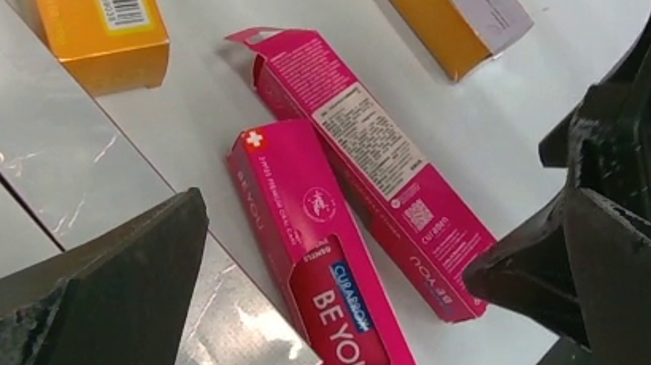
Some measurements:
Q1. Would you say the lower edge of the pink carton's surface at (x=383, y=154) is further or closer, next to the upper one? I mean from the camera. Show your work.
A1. Normal (right, down, forward): (0.34, -0.33, -0.88)
Result: closer

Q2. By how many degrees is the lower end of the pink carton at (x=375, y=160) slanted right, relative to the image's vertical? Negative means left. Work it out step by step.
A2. Ends: lower (x=487, y=310); upper (x=264, y=11)
Result: 37

